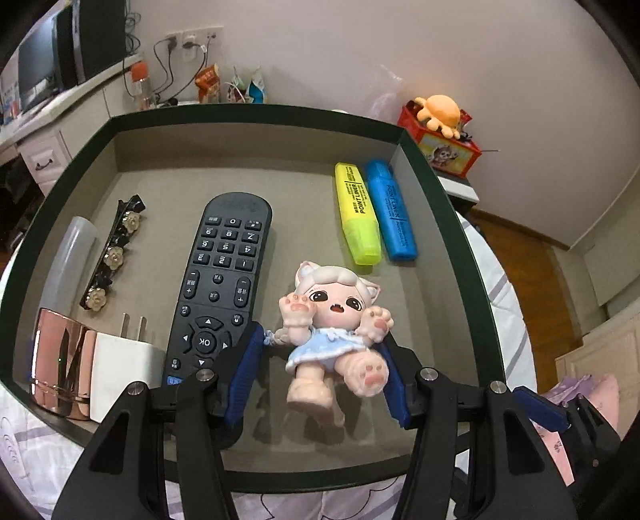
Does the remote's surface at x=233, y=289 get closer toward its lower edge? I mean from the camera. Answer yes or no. Yes
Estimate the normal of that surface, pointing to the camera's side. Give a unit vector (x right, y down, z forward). x=0.15, y=-0.47, z=-0.87
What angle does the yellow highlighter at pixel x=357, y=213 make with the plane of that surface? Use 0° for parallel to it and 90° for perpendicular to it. 5 deg
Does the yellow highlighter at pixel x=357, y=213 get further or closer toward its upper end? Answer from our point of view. Further
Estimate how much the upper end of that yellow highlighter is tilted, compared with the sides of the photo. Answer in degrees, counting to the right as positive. -14
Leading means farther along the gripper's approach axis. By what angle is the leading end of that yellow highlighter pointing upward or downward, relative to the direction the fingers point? 43 deg up
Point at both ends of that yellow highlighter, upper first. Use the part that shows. x=343, y=161 and x=369, y=266
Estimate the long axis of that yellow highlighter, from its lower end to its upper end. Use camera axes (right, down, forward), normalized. x=-0.09, y=-0.84, z=0.54
